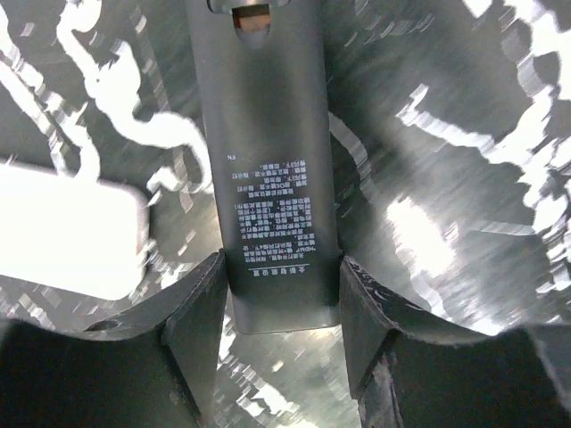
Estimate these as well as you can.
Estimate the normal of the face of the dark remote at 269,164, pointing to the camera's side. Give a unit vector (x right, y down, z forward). (-0.03, 0.23, -0.97)
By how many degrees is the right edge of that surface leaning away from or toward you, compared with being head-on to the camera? Toward by 4 deg.
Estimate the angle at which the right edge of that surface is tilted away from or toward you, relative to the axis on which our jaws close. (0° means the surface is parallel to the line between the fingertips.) Toward by 2 deg.
